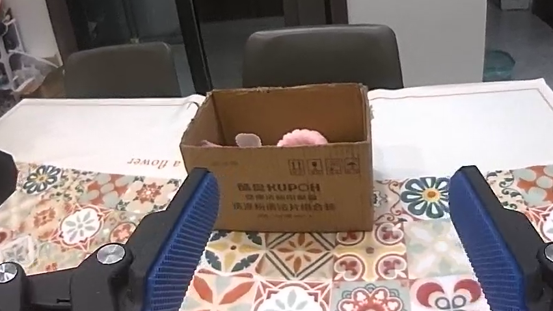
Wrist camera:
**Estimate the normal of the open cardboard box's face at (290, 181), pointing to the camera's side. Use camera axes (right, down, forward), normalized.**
x=-0.16, y=0.62, z=-0.77

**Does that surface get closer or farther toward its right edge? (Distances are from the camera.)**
closer

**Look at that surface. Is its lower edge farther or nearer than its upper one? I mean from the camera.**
farther

